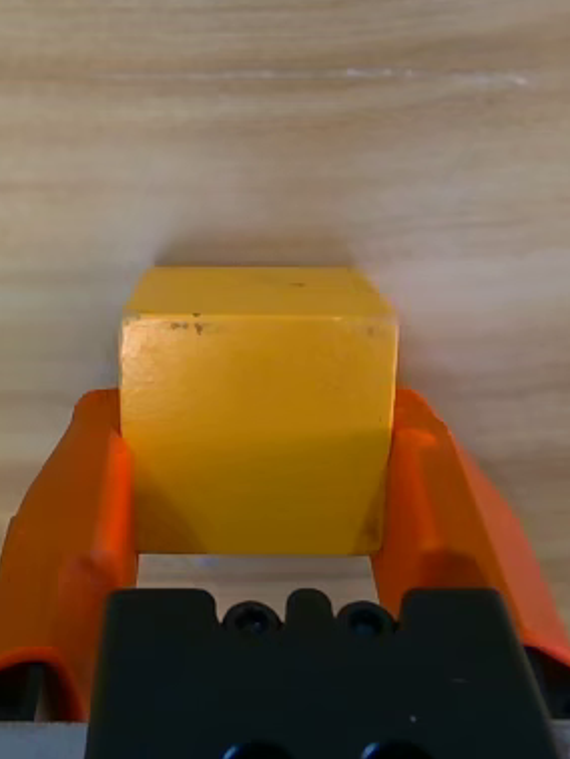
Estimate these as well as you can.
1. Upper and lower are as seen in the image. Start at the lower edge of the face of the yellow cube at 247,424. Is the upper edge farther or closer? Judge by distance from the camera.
closer
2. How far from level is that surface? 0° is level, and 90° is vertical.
4 deg
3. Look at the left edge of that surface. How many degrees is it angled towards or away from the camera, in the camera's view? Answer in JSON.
{"direction": "towards", "degrees": 1}
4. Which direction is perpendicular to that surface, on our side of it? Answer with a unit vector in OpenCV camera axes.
[0.06, 0.32, -0.95]
